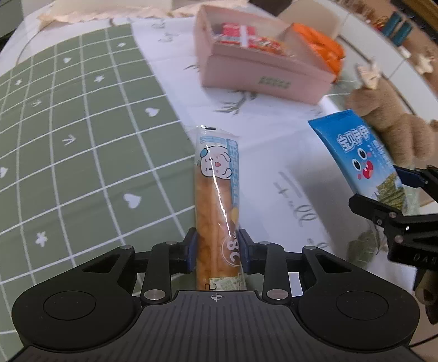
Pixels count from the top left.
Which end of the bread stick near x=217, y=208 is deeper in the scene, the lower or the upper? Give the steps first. Ends: lower x=217, y=291; upper x=217, y=124
Axis, upper to lower (right, down, forward): x=0.01, y=0.93, z=-0.37
Result: the upper end
